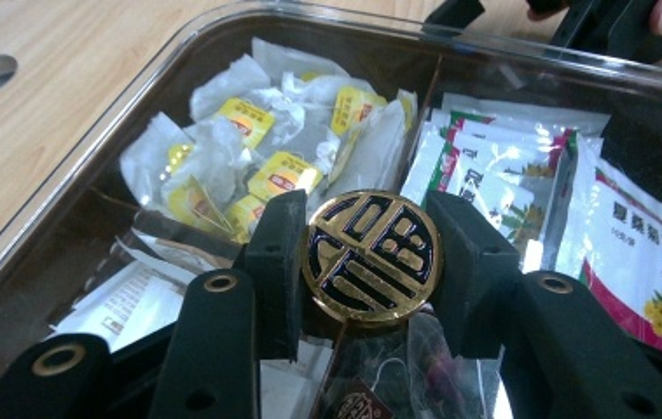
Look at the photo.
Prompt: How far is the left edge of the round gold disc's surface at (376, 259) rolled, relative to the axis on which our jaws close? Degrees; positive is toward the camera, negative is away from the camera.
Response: -3

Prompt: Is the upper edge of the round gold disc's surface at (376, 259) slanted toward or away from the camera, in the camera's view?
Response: away

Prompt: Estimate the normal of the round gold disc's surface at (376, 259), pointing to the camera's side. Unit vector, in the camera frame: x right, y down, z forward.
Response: [-0.05, -0.50, -0.86]

